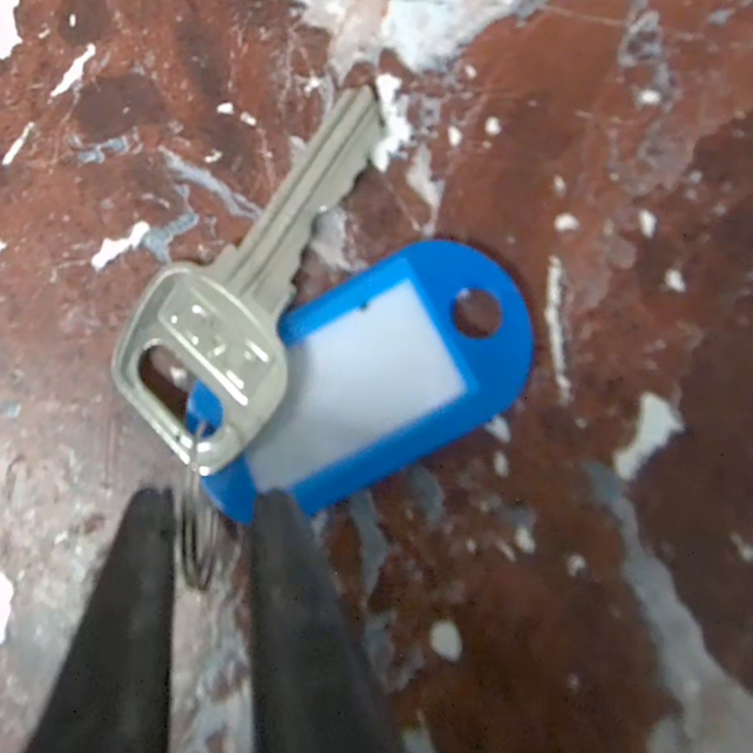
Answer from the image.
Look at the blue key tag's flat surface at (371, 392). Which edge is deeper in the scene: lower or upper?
The lower edge
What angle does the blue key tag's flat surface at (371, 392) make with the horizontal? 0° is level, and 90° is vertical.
1 deg
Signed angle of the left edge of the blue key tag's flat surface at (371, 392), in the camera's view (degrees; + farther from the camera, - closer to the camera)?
5
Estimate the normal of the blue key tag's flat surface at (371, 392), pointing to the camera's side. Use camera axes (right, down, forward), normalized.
(-0.08, 0.13, -0.99)
